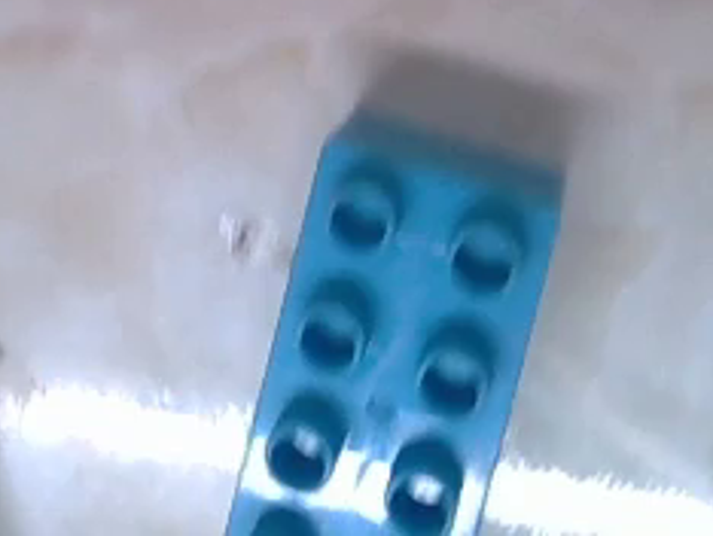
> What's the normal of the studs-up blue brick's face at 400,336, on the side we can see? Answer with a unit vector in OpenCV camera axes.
x=-0.22, y=0.30, z=-0.93
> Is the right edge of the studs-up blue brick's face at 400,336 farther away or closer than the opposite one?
Closer.
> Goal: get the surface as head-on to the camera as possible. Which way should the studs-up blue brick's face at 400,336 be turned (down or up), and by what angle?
Turn it up by 21°.
